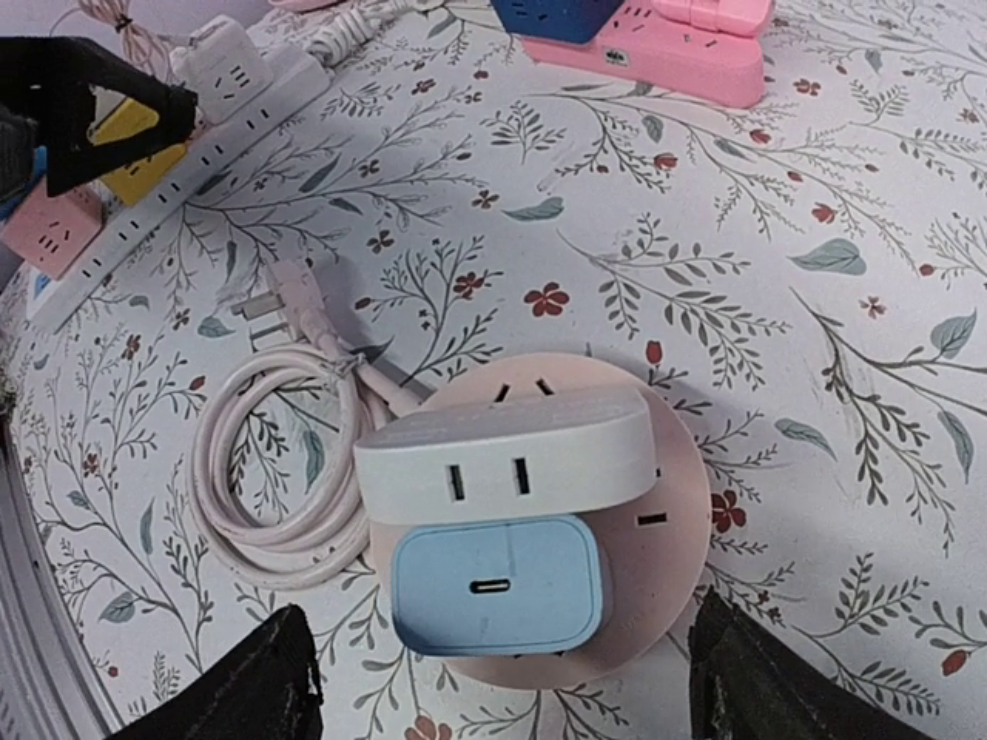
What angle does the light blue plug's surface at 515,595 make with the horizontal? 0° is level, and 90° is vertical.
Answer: 1 degree
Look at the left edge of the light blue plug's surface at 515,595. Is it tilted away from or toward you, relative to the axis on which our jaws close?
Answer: Away from me
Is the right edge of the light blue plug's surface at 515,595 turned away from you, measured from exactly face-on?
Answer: No
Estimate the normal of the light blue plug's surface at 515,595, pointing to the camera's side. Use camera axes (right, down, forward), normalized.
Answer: [-0.25, -0.43, -0.87]
